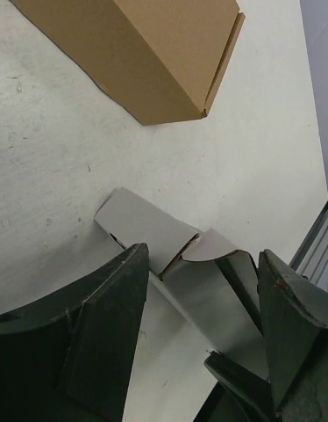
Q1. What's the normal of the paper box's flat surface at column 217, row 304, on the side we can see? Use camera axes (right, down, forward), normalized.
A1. (0.34, 0.28, -0.90)

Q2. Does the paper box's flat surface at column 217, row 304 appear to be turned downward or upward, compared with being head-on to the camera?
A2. Down.

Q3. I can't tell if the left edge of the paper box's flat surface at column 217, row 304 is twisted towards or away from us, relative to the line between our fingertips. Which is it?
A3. Towards.

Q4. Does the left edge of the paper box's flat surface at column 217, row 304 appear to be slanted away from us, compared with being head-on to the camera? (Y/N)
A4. N

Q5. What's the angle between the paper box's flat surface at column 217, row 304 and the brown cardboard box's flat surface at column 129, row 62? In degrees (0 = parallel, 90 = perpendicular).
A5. 62 deg.

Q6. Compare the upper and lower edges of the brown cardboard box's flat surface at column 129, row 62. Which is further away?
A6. Lower.

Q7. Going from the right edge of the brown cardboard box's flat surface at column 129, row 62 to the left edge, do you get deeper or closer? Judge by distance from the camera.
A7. Deeper.

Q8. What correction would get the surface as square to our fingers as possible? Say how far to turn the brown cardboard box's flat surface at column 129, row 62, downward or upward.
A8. Turn it 15 deg up.

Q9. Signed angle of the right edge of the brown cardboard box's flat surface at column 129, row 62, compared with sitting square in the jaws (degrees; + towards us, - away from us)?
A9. 13

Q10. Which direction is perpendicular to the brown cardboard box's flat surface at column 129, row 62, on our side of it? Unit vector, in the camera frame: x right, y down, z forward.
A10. (-0.29, 0.88, -0.36)

